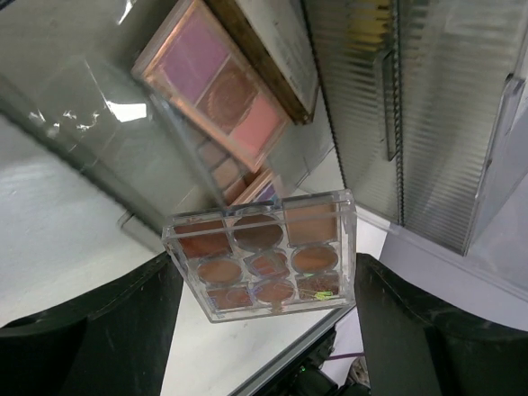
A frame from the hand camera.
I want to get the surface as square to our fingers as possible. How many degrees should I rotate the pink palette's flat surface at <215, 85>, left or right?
turn it 45 deg left
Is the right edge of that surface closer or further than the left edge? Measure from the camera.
further
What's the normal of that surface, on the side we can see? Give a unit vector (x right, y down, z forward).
(0.66, 0.43, -0.61)
